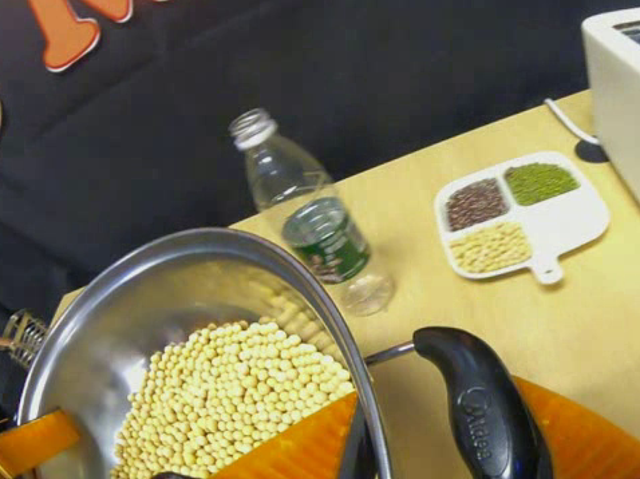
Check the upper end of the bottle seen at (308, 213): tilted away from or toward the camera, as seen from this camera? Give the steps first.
Ends: upper (243, 114); lower (380, 309)
Axis, lower to upper (right, down, forward): (-0.49, -0.75, -0.45)
Result: toward the camera
